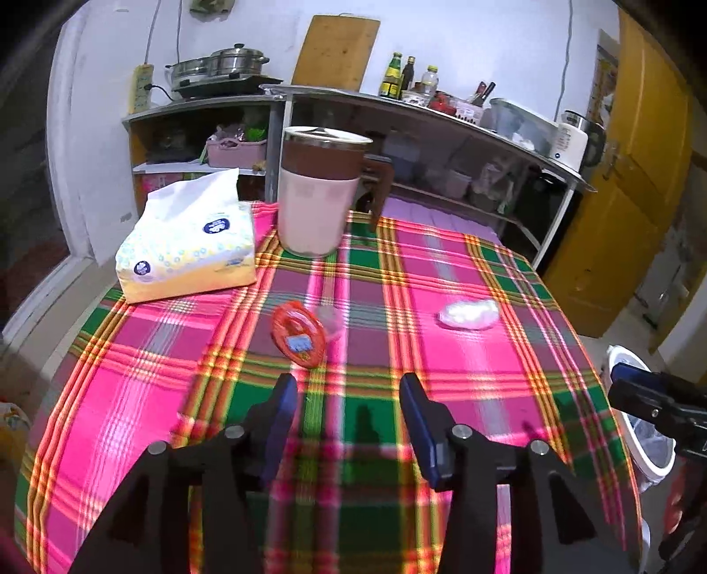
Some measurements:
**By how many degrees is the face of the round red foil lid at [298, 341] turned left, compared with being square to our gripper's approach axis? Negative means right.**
26

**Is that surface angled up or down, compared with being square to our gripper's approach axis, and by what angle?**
Down by 8 deg

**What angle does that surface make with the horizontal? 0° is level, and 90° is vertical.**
76 deg

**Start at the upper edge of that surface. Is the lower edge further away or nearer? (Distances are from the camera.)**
Further away

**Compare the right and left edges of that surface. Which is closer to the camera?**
Right

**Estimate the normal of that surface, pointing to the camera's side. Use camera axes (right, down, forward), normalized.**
[-0.41, 0.29, -0.86]

